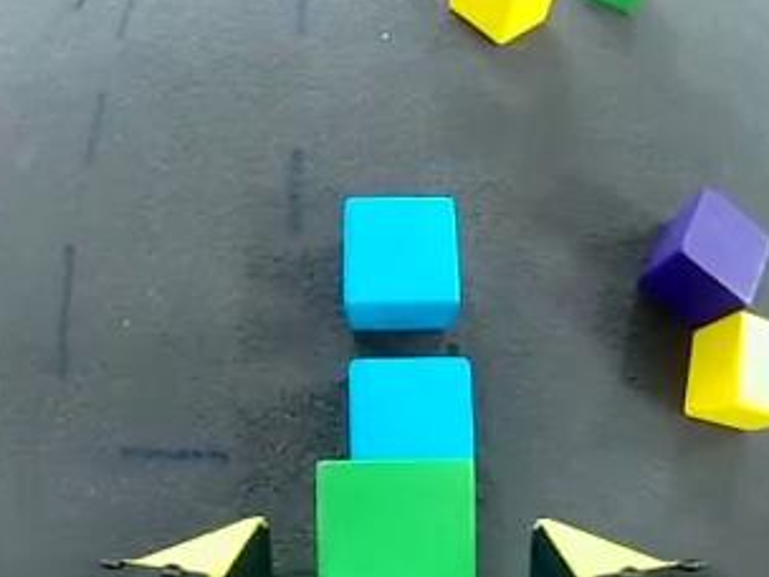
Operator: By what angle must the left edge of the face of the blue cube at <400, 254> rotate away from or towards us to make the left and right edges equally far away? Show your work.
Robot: Normal (right, down, forward): (0.01, -0.31, -0.95)
Result: turn it away from us by 2°
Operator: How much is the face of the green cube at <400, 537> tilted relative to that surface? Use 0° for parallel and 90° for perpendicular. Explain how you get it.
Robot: Normal (right, down, forward): (0.00, -0.32, -0.95)
Other normal: (0.01, -0.31, -0.95)
Result: 0°
